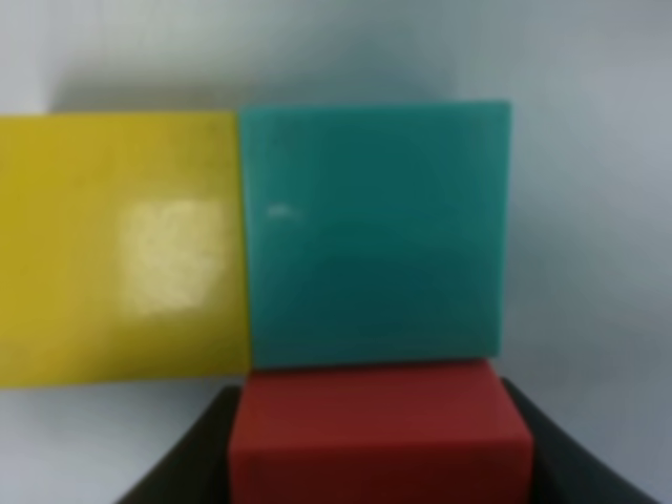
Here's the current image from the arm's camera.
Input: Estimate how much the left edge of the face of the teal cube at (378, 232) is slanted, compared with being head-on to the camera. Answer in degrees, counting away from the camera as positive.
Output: -7
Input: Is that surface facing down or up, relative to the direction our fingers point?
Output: up
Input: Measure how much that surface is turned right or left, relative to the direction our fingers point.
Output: 2 degrees right
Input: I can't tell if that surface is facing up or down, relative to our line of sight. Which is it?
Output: down
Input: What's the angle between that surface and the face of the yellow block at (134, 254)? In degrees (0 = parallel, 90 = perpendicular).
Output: 1 degree
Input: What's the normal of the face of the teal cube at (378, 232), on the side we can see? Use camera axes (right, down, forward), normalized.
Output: (0.06, 0.21, -0.98)
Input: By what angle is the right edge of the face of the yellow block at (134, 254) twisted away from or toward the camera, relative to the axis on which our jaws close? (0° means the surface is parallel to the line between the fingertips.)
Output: 2 degrees away from the camera
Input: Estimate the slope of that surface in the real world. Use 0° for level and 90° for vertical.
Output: 3 degrees
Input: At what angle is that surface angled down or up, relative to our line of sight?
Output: 12 degrees down
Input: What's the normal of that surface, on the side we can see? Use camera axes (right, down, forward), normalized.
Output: (0.07, 0.20, -0.98)
